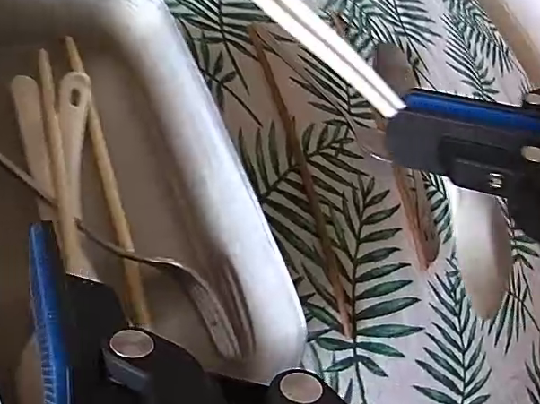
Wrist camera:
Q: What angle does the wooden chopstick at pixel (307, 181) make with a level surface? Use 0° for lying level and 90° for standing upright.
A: 0 degrees
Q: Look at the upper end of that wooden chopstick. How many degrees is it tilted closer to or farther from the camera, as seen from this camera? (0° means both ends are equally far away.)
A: 21 degrees farther
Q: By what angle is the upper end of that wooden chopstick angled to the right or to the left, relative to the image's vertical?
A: 18 degrees left
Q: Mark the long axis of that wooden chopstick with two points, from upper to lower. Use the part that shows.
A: (249, 27) and (349, 339)
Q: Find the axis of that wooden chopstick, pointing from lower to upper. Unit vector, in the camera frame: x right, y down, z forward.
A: [-0.28, -0.91, 0.31]
